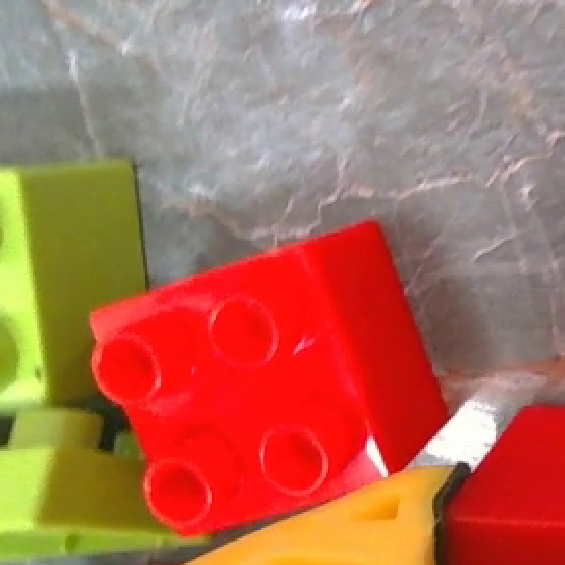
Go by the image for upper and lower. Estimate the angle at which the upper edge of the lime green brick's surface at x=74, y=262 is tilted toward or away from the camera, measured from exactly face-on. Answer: 0 degrees
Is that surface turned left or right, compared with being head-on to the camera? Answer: Right
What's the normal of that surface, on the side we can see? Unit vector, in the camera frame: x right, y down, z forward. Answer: (0.81, 0.00, -0.58)
